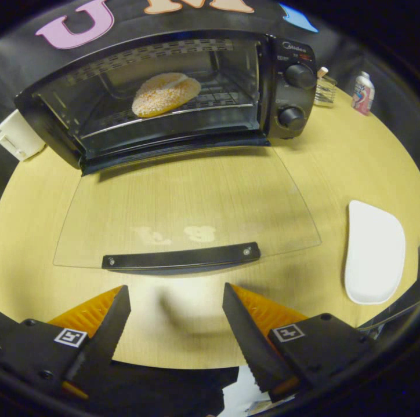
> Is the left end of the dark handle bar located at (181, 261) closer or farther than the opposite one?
Farther.
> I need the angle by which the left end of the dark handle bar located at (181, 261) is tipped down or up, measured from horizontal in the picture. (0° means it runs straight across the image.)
5° down.
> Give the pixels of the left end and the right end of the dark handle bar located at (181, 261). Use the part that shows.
(101, 265) and (260, 252)
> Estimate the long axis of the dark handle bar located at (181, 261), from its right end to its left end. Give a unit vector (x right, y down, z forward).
x=-0.97, y=0.19, z=0.14
